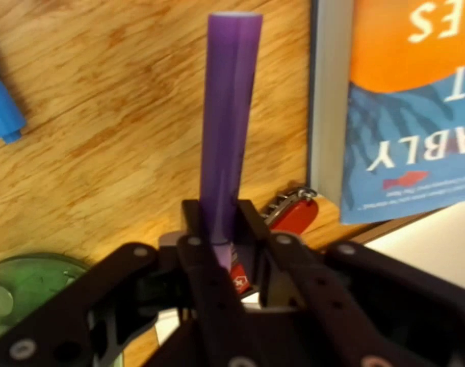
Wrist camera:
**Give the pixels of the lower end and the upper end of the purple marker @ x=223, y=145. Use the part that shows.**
x=214, y=267 and x=234, y=12

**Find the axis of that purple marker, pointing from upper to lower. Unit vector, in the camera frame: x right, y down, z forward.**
x=-0.08, y=0.85, z=0.51

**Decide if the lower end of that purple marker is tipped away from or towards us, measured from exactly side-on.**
away

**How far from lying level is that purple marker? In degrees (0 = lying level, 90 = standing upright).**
5°

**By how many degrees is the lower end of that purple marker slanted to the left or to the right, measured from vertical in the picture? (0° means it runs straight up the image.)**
left by 5°

